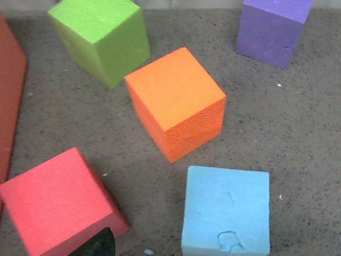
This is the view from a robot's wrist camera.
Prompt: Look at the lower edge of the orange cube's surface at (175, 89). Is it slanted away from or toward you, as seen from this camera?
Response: toward

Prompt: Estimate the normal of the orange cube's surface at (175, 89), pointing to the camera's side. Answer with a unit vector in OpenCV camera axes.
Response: [-0.05, -0.52, -0.85]

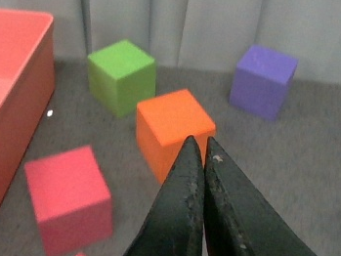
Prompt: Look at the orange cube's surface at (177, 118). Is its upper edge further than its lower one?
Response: yes

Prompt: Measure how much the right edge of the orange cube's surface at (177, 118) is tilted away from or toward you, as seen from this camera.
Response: 7 degrees away

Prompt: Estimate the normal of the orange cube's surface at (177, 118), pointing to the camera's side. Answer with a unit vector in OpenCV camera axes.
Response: [0.07, -0.72, -0.69]

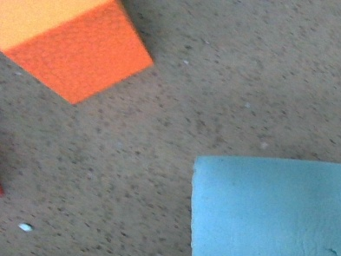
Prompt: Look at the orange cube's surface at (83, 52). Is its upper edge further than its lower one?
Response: no

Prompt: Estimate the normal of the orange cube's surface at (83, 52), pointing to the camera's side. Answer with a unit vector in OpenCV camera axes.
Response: [0.41, 0.81, -0.41]

